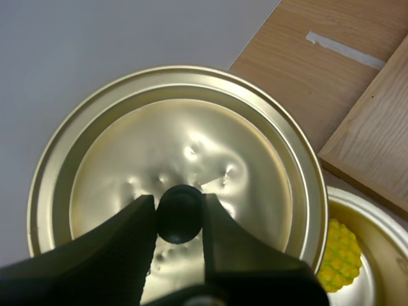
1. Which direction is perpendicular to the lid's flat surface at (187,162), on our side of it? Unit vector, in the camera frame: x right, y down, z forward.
[0.00, -0.03, -1.00]
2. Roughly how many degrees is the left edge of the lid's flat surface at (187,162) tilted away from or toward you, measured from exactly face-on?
Away by 4°.
